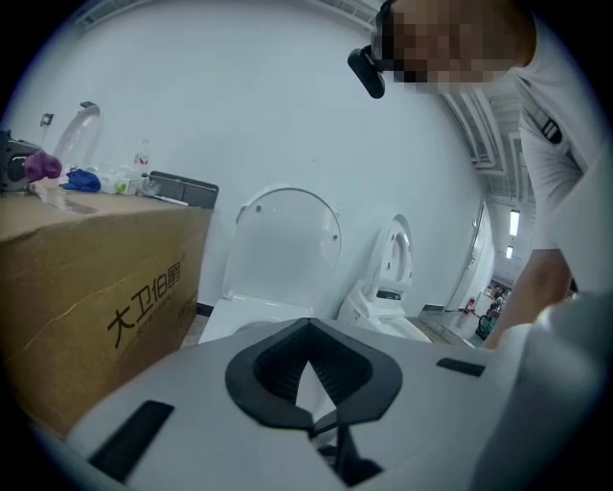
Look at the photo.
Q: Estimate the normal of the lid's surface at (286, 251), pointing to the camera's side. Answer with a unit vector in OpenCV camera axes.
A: (0.29, 0.17, -0.94)
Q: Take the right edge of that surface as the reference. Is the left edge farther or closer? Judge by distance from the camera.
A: Closer.
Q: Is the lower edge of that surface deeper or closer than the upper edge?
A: Deeper.
